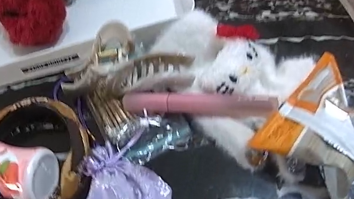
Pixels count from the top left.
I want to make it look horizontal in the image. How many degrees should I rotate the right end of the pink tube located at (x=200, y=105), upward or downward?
turn it up by 3°
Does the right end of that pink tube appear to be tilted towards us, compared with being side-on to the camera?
yes
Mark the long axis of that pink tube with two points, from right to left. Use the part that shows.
(x=278, y=109) and (x=122, y=102)
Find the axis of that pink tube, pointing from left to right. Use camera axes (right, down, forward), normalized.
[0.98, 0.03, -0.21]
